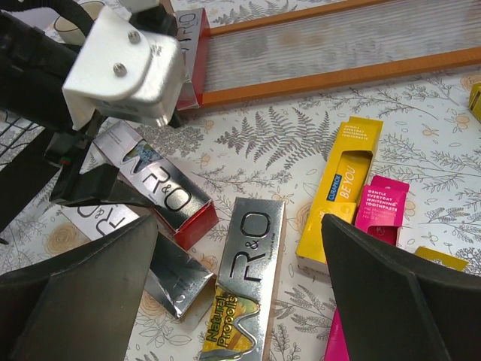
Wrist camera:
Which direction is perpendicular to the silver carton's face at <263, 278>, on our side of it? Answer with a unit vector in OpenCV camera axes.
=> [-0.20, -0.52, -0.83]
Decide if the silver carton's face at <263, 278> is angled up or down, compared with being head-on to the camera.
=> up
